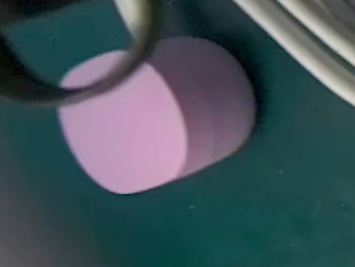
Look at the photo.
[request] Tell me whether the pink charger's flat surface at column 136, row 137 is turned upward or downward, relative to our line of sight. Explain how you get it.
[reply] Normal (right, down, forward): (-0.83, 0.21, -0.52)
Result: Downward.
